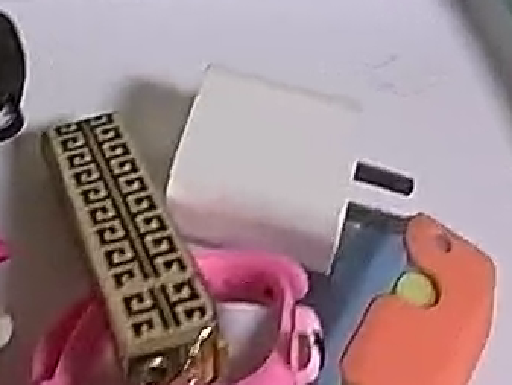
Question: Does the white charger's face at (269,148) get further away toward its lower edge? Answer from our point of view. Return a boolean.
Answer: false

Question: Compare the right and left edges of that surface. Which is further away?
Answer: right

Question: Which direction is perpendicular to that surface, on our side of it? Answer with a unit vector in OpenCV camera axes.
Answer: x=0.13, y=-0.55, z=-0.82

